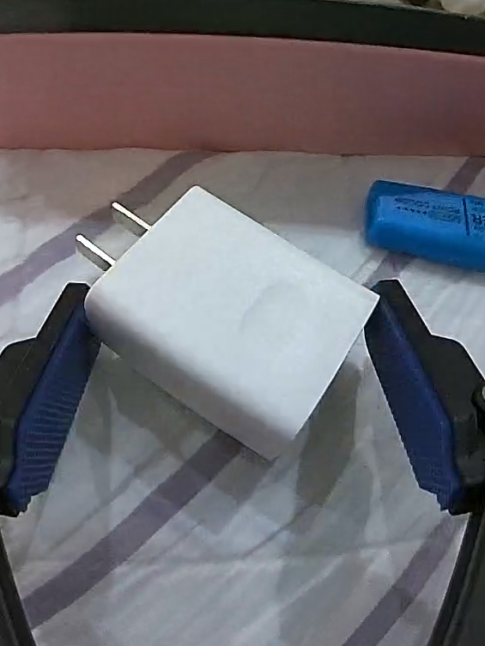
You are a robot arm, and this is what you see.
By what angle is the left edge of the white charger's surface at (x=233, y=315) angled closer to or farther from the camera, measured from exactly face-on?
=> 7° closer
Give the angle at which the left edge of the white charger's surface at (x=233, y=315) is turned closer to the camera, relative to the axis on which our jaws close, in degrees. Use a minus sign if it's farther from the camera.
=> 5
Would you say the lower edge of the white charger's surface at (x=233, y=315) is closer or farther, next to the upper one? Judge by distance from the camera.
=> closer
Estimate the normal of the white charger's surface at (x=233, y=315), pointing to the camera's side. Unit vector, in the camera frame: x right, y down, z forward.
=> [0.13, -0.45, -0.88]
